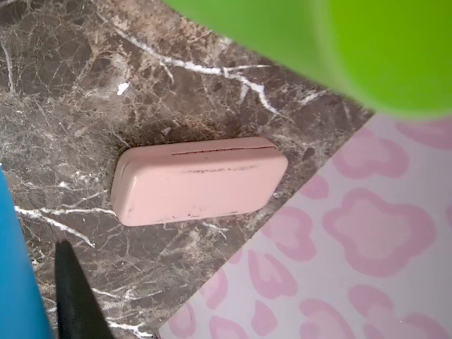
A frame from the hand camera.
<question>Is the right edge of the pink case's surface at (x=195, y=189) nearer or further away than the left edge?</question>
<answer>further away</answer>
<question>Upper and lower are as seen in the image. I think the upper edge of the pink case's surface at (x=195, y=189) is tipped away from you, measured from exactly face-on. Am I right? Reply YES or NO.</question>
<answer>NO</answer>
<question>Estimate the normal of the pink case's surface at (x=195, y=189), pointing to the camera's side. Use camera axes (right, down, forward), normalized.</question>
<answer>[0.60, 0.62, -0.51]</answer>
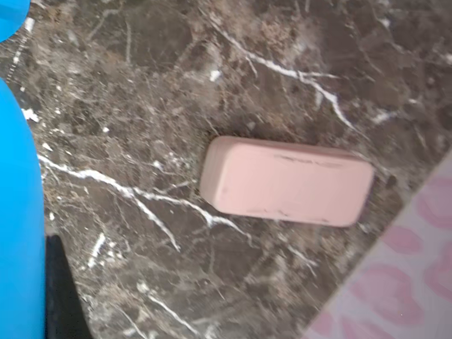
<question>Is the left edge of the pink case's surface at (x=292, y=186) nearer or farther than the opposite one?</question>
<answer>nearer</answer>
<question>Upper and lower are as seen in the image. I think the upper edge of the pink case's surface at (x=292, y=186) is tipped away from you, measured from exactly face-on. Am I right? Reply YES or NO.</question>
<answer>NO</answer>
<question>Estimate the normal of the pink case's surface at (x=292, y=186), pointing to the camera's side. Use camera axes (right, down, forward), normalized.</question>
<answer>[0.58, 0.39, -0.71]</answer>
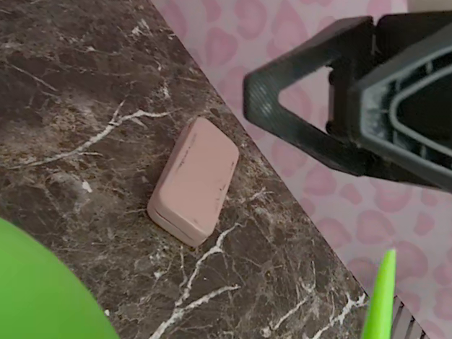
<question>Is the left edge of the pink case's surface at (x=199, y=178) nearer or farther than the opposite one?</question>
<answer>nearer</answer>
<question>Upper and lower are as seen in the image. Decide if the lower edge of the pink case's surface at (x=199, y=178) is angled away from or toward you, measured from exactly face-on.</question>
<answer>toward</answer>
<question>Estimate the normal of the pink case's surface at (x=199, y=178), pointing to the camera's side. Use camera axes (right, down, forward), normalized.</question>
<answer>[0.62, -0.54, -0.57]</answer>
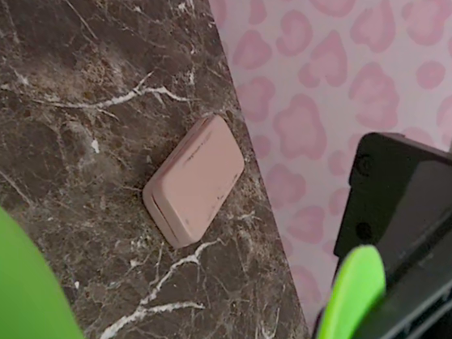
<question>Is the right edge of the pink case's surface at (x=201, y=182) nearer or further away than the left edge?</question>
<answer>further away</answer>
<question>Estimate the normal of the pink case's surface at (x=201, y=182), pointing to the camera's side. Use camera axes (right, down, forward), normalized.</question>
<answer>[0.82, -0.28, -0.50]</answer>
